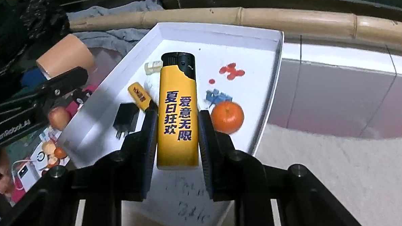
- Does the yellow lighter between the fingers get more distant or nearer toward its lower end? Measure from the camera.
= nearer
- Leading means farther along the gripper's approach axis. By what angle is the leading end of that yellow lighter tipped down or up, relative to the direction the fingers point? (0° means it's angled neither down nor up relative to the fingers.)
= up by 40°
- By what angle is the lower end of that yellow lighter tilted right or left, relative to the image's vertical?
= 0°
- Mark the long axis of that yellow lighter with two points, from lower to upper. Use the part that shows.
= [177, 169] and [177, 52]
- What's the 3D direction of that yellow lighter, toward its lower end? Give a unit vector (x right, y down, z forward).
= x=0.06, y=0.93, z=-0.35
